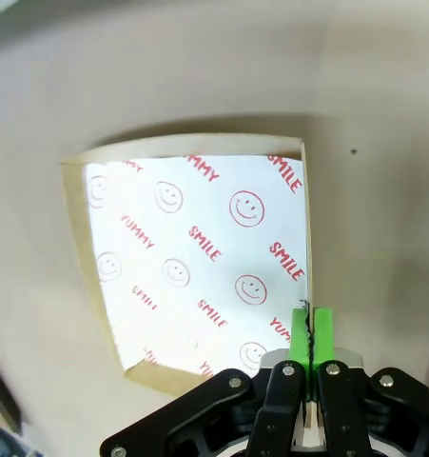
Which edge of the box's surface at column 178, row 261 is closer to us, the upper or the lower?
upper

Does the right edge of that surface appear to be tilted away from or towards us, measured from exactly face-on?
towards

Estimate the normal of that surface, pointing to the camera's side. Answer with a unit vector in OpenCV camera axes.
(-0.34, 0.30, -0.89)

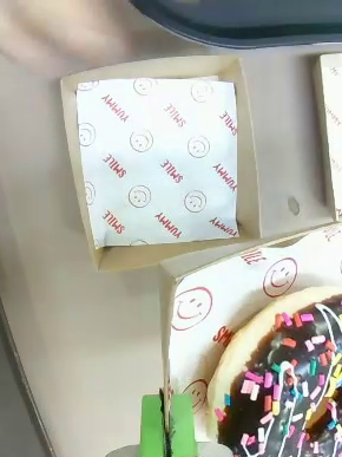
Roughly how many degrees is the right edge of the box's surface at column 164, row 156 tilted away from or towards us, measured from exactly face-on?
8° away

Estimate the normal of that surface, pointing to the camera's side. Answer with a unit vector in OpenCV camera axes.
(0.16, 0.20, -0.97)

